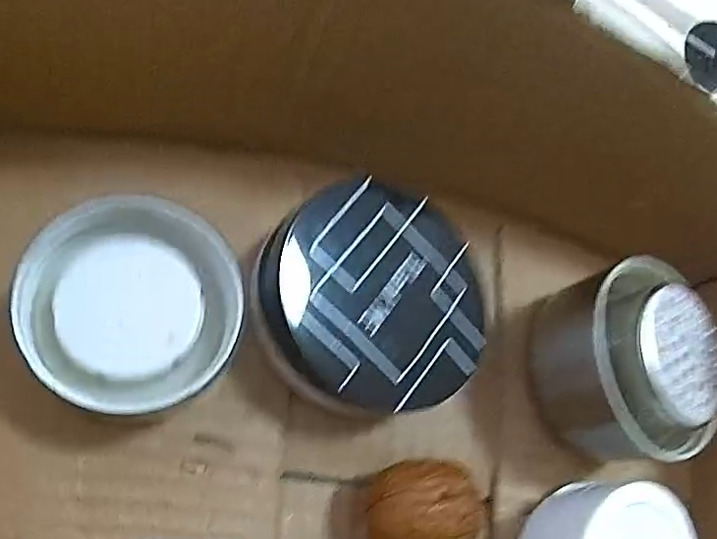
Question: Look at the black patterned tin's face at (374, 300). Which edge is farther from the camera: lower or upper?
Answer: the upper edge

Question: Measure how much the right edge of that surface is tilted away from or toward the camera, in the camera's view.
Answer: 29 degrees away from the camera

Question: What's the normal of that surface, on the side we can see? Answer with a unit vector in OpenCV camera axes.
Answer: (0.45, -0.26, -0.85)

